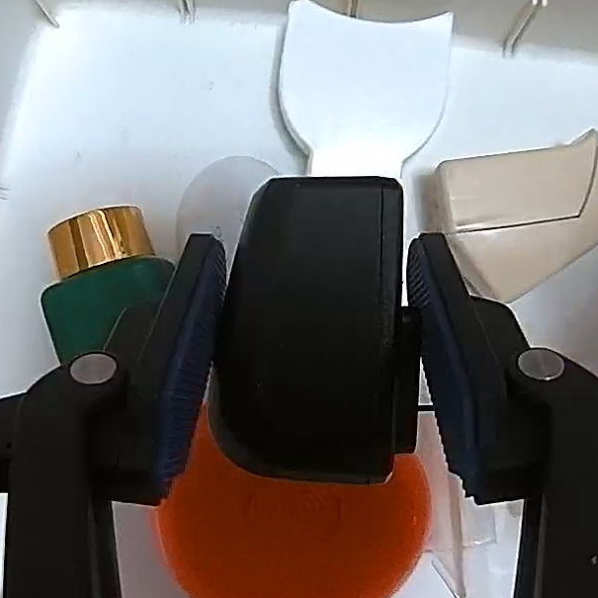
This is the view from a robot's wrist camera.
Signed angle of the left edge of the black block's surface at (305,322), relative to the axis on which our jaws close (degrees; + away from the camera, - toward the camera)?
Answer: 8
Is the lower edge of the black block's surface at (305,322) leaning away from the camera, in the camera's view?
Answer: No.
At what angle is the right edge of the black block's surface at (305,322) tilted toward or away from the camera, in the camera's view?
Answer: Toward the camera by 8 degrees.
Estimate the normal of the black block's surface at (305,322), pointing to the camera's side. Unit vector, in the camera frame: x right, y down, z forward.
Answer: [-0.14, -0.24, -0.96]
